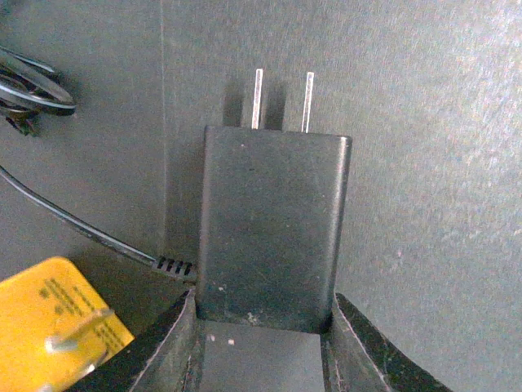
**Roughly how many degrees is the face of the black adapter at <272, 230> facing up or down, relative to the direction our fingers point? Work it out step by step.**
Normal (right, down, forward): x=-0.07, y=0.12, z=-0.99
Fingers: x=0.02, y=-0.42, z=0.91
Result: 18° up

